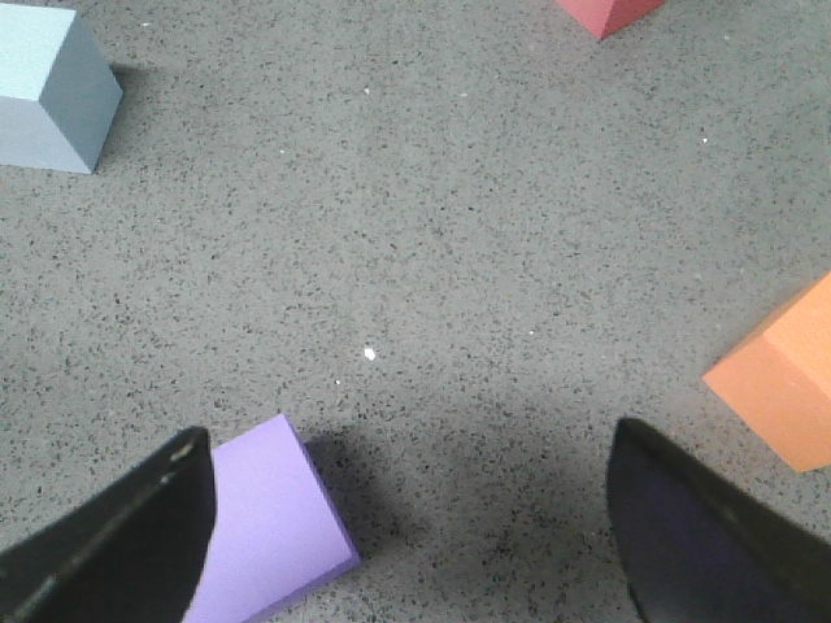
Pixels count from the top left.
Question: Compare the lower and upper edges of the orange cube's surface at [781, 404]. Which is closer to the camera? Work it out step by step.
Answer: Normal (right, down, forward): x=-0.79, y=0.56, z=-0.25
Result: the upper edge

